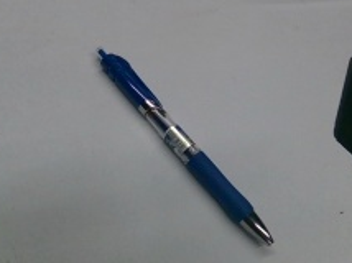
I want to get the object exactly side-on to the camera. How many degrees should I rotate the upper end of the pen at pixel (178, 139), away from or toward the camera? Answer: turn it toward the camera by 20°
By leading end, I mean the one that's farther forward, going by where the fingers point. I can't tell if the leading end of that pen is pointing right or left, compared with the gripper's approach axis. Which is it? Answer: left
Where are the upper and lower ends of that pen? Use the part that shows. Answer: (100, 47) and (268, 246)
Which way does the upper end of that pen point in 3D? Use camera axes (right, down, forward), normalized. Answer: (-0.62, -0.72, 0.33)
